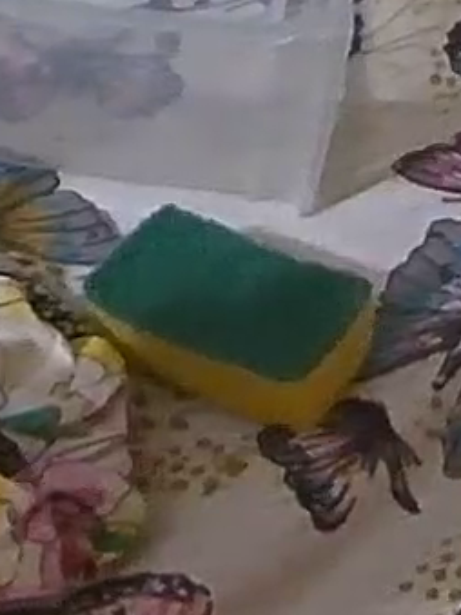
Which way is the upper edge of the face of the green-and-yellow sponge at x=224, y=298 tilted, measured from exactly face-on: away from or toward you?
away from me
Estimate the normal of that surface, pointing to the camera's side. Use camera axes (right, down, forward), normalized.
(-0.07, -0.55, -0.83)
